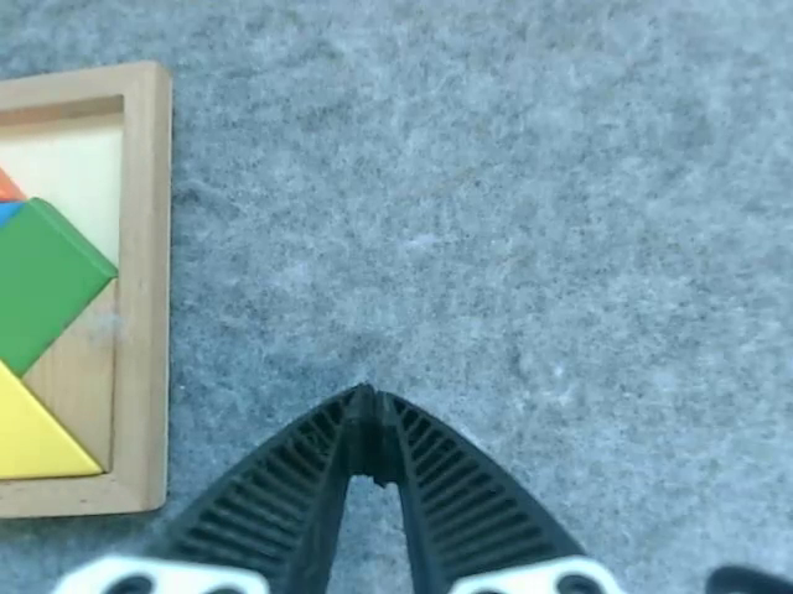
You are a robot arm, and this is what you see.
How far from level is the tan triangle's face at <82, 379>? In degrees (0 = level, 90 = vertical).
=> 1°
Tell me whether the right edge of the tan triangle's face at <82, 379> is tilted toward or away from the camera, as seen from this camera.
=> Toward the camera
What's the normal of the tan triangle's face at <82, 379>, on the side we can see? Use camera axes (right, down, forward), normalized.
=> [-0.11, -0.19, -0.98]
